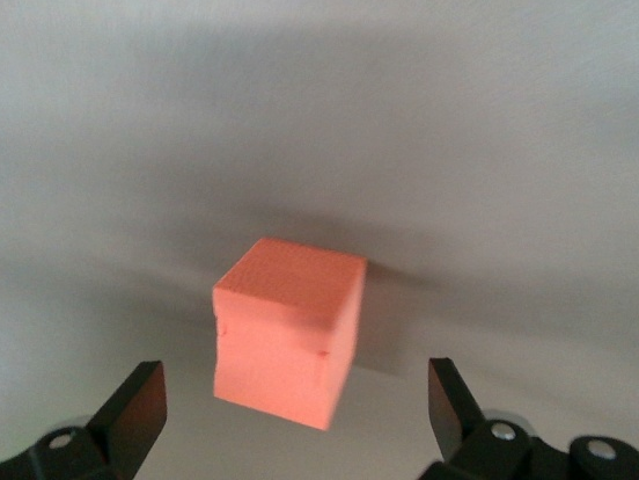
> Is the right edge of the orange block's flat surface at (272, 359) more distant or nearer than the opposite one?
nearer
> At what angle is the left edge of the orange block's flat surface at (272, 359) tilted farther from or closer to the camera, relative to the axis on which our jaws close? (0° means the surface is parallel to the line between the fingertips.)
farther by 17 degrees
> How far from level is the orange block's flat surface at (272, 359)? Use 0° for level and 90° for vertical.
1 degree
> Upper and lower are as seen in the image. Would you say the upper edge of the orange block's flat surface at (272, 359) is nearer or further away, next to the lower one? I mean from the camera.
nearer
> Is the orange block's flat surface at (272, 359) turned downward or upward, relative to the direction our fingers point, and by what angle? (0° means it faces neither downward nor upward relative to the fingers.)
down by 12 degrees
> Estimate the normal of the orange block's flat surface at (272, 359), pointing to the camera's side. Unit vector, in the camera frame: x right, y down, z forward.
x=-0.30, y=0.38, z=-0.88
